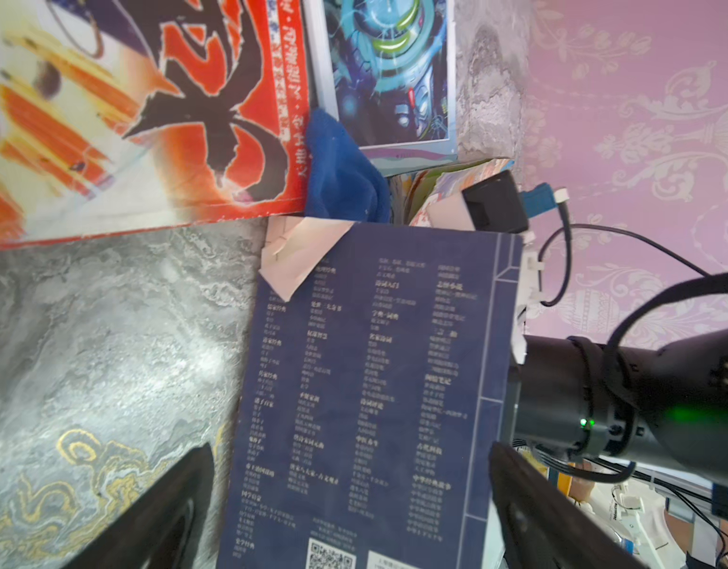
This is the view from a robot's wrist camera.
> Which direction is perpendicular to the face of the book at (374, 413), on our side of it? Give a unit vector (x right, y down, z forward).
x=-0.26, y=-0.06, z=-0.96
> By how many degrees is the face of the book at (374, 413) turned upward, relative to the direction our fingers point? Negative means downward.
31
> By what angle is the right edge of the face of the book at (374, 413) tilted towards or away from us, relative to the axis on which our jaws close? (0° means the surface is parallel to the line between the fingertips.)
Towards by 17°.
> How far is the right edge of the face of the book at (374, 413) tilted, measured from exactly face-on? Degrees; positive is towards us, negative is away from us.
14
